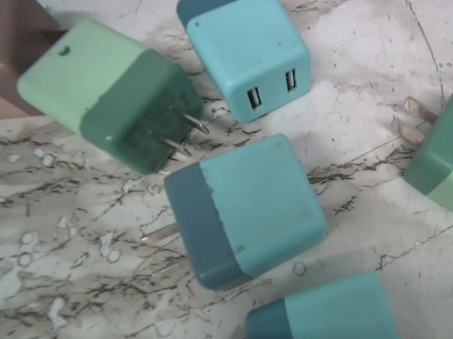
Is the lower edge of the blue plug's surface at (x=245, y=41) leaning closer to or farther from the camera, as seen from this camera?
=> Closer to the camera
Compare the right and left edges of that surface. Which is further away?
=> The left edge
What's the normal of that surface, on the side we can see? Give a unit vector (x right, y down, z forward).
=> (-0.29, -0.33, -0.90)
